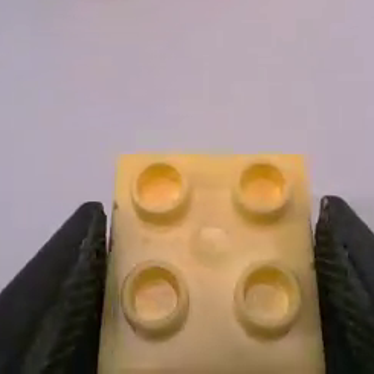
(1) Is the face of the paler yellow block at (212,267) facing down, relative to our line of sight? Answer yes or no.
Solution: No
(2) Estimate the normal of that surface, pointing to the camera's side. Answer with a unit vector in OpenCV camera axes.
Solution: x=-0.02, y=-0.41, z=-0.91
